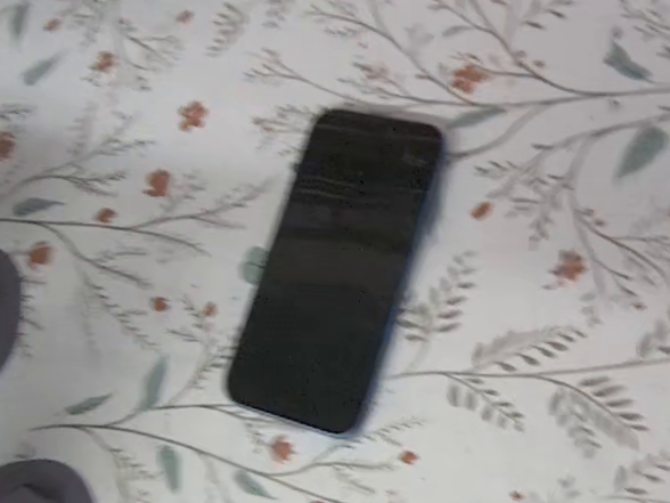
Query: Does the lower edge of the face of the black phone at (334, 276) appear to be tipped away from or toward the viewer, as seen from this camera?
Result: Toward the viewer.
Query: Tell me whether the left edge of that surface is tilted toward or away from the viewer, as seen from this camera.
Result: Away from the viewer.
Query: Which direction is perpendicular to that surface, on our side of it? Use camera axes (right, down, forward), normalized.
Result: (-0.25, -0.39, -0.89)
